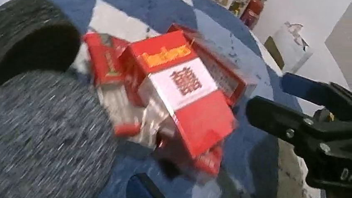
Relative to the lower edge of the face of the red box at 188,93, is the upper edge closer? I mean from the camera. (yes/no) No.
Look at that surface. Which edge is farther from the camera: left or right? Right.
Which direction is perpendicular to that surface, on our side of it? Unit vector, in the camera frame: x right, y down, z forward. [0.46, -0.46, -0.76]
